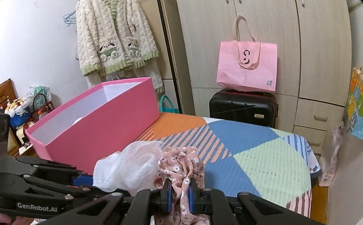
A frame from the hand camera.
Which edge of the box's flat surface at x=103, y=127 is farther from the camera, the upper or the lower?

Lower.

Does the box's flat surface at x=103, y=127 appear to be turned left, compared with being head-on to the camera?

No.

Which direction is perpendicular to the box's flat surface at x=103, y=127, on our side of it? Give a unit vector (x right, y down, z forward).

[0.88, 0.09, -0.46]

